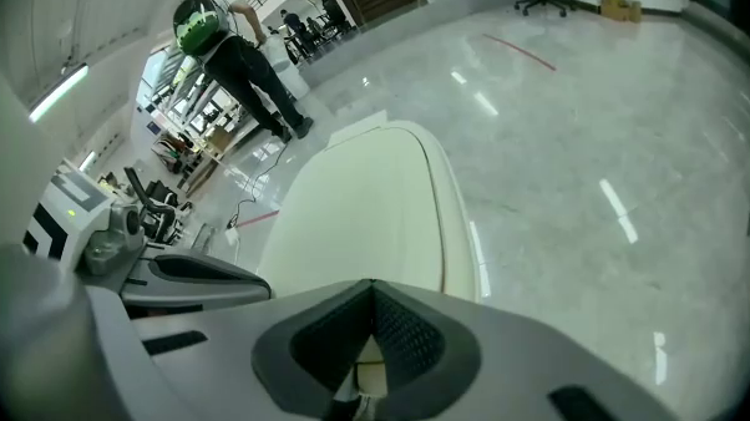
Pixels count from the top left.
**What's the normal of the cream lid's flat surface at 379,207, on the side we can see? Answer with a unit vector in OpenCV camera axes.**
x=-0.46, y=-0.46, z=-0.76

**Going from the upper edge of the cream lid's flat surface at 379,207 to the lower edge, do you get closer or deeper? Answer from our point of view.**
closer

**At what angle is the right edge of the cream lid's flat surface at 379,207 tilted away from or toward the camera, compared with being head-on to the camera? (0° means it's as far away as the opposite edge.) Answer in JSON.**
{"direction": "toward", "degrees": 30}

